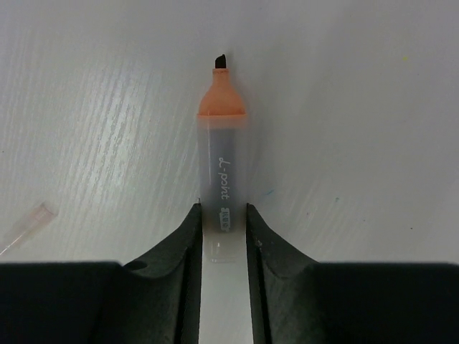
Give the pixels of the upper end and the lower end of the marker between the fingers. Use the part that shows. (224, 54) and (223, 261)
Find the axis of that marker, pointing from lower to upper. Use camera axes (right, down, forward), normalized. (0.01, -0.97, -0.24)
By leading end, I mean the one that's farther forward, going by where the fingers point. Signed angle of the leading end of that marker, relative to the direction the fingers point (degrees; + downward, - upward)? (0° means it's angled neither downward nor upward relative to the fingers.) -54
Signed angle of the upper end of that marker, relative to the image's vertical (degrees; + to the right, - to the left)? 0
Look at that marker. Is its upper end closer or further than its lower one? closer
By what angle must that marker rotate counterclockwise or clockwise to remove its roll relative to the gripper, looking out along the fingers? turn it 1° CCW
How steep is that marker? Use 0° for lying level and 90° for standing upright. 4°
